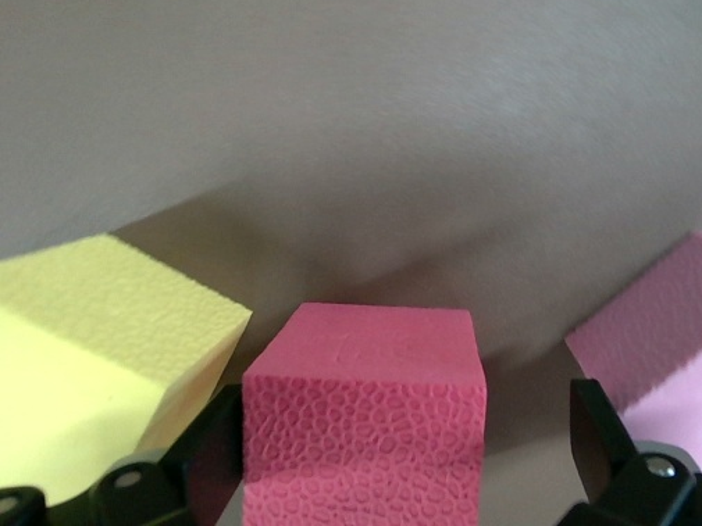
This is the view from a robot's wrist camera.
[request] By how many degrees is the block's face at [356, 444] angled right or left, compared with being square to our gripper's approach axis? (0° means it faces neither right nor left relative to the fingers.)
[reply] 0°.
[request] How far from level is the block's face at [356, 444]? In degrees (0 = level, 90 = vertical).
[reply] 3°.
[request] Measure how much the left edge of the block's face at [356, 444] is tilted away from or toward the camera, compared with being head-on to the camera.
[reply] Away from the camera by 10°.
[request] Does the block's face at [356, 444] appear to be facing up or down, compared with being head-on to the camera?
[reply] Down.
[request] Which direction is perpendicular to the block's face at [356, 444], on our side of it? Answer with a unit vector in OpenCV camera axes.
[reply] x=-0.18, y=0.17, z=-0.97
